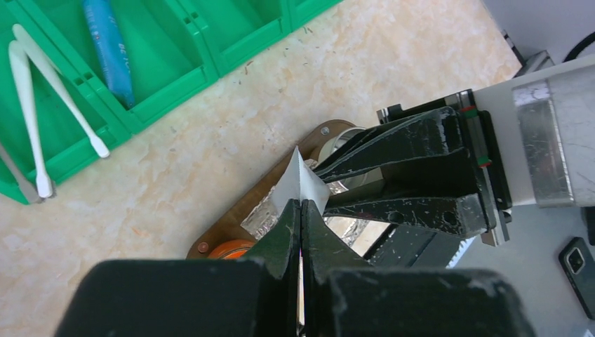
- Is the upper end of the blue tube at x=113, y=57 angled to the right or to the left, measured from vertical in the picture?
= to the left
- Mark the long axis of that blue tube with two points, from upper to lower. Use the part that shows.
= x=97, y=0 and x=127, y=108
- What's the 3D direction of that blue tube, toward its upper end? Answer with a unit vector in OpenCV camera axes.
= [-0.29, -0.95, 0.04]
